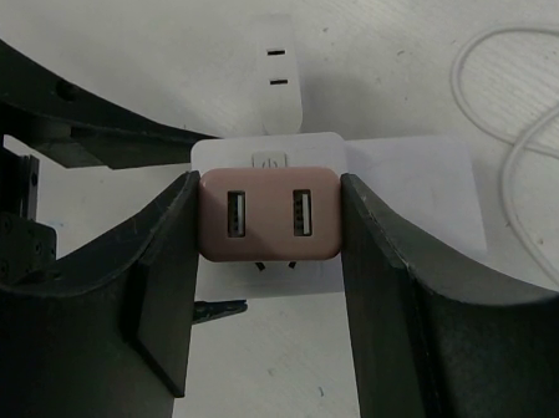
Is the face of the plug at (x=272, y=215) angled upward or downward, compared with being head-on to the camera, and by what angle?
Upward by 5°
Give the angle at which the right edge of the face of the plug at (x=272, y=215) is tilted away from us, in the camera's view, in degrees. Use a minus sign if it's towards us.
-1
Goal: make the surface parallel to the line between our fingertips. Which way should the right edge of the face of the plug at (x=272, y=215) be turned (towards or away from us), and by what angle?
Turn it away from us by 1°
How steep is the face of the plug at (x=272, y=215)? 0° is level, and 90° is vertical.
26°
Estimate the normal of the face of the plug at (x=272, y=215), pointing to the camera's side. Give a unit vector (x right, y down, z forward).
(-0.01, -0.10, -0.99)
